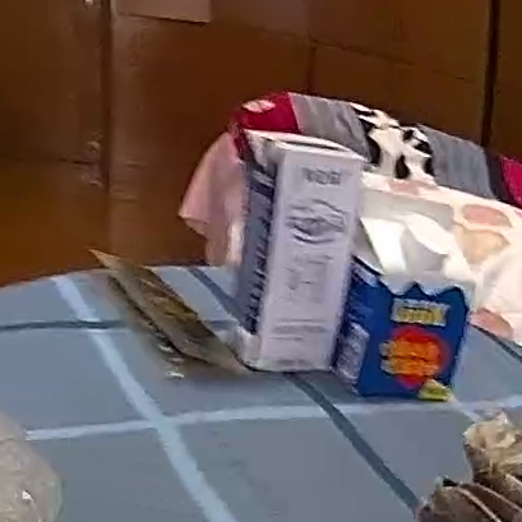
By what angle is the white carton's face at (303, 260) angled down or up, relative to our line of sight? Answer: down by 22°
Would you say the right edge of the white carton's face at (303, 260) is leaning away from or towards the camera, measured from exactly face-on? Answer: away
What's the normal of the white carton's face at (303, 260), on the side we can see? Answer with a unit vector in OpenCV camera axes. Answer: (0.45, 0.33, -0.83)
